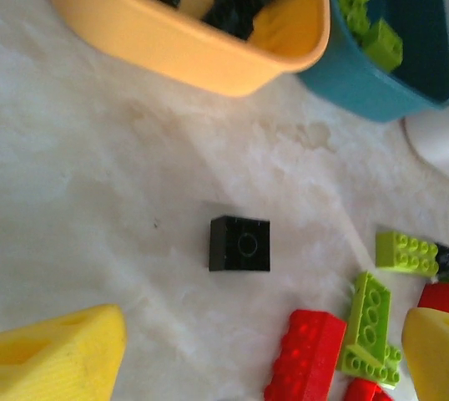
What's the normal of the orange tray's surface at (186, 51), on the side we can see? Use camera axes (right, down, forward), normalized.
[-0.13, 0.99, -0.07]
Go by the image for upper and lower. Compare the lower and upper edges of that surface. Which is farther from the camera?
lower
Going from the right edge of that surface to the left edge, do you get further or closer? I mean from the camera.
further
